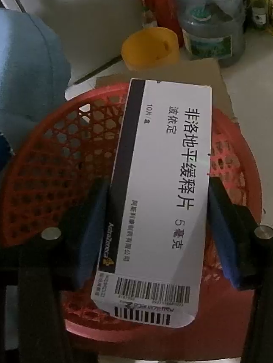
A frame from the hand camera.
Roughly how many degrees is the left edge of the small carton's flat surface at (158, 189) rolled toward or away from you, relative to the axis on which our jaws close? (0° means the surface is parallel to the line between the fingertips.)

Away by 1 degree.

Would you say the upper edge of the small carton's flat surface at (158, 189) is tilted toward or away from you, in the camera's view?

Away.

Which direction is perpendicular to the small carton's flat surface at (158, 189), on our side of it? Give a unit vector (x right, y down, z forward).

[-0.07, -0.24, -0.97]

